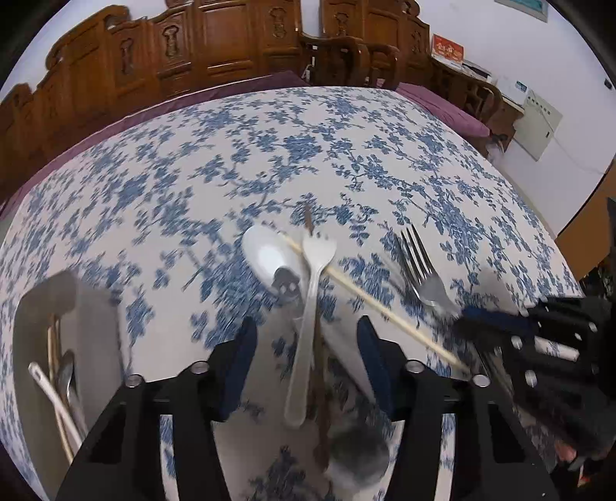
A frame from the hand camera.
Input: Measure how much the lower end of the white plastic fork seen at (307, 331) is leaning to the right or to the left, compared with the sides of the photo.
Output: 9 degrees to the left
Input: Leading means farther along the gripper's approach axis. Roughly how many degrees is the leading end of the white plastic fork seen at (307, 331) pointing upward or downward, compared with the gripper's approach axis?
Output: 53 degrees upward
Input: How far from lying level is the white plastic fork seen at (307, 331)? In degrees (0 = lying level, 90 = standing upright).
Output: 10 degrees
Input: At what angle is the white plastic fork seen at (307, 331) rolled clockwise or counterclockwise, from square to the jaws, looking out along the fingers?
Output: 11 degrees clockwise
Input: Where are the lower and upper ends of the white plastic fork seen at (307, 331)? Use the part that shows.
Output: (291, 427) and (321, 234)
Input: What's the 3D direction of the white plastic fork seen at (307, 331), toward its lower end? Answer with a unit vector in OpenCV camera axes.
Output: [-0.15, 0.90, -0.42]
